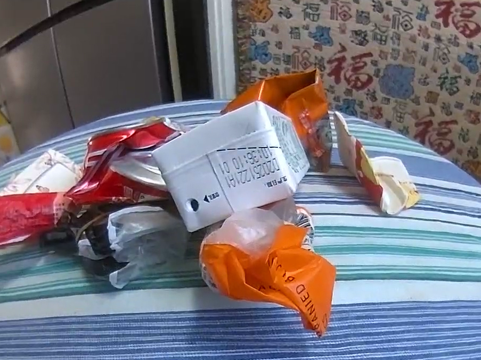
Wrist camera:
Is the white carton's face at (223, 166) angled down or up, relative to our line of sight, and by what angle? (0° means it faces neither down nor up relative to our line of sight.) up by 3°
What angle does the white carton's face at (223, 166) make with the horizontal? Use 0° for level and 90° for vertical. 62°
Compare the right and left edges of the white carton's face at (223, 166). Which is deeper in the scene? left
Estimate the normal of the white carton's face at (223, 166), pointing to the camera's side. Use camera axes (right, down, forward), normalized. x=-0.19, y=-0.01, z=-0.98
